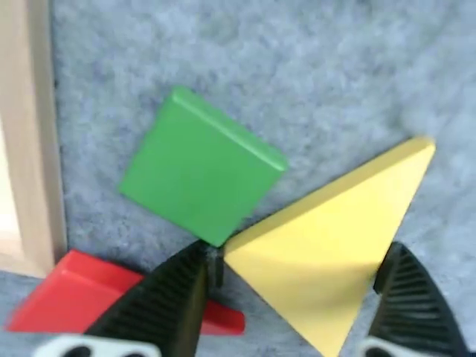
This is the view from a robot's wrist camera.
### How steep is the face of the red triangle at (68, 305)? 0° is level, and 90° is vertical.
5°

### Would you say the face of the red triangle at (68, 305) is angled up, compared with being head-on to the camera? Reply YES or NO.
NO

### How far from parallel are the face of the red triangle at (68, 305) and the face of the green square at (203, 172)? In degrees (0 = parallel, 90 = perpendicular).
6°

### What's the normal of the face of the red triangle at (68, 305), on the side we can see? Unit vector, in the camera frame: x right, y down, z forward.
x=-0.01, y=0.56, z=-0.83

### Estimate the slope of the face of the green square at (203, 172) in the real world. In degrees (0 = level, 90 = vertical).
1°

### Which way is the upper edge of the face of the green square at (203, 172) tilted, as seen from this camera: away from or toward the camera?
Toward the camera

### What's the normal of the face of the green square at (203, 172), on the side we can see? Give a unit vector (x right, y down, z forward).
x=-0.10, y=0.52, z=-0.85

